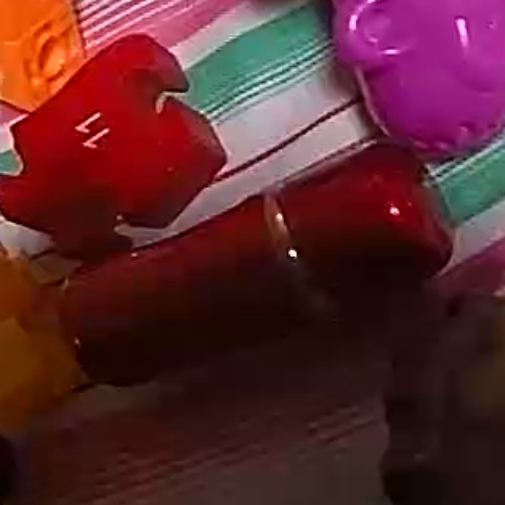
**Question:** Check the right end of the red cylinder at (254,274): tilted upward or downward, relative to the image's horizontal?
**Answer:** Up

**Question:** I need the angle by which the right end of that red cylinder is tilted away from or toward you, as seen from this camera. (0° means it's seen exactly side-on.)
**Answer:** 22 degrees toward

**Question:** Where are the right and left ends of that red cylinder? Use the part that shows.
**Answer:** (437,194) and (68,341)

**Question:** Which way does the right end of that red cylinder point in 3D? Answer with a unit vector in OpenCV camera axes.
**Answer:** [0.85, -0.38, -0.36]

